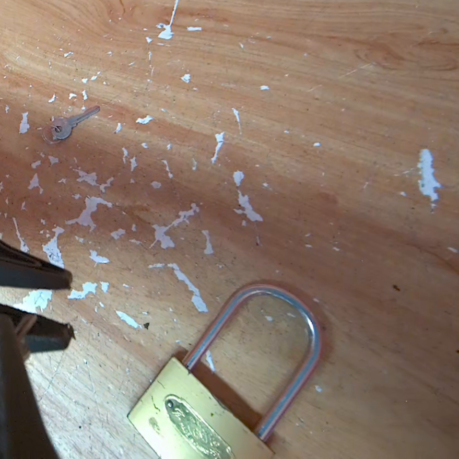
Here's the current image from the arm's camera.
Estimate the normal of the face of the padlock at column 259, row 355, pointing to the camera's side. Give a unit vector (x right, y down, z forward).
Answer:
x=0.14, y=-0.17, z=-0.98
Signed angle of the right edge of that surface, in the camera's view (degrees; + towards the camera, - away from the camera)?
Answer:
-10
